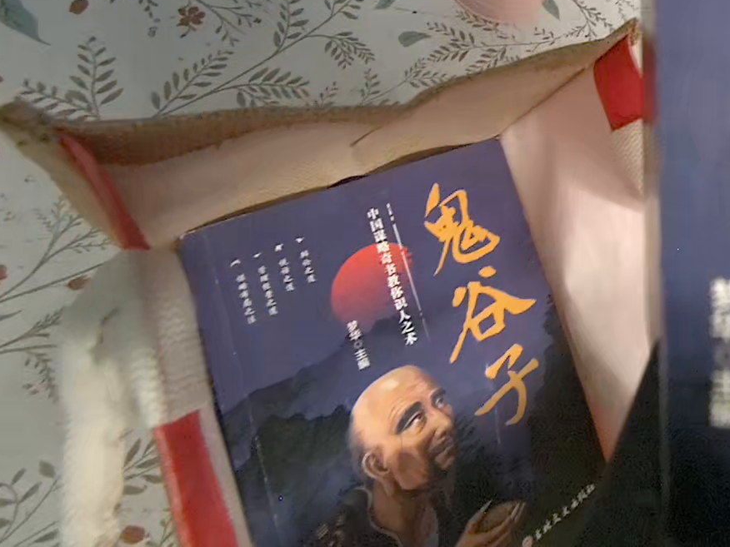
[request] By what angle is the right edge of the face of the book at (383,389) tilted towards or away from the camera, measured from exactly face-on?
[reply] 6 degrees away from the camera
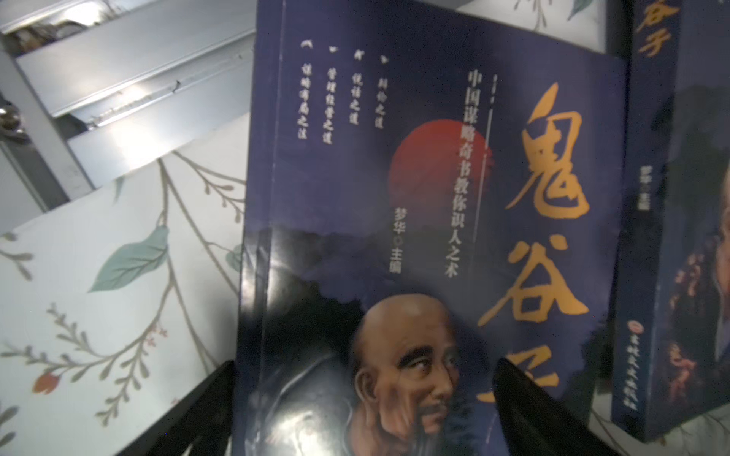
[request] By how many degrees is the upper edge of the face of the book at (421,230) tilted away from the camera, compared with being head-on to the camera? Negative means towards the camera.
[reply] -5
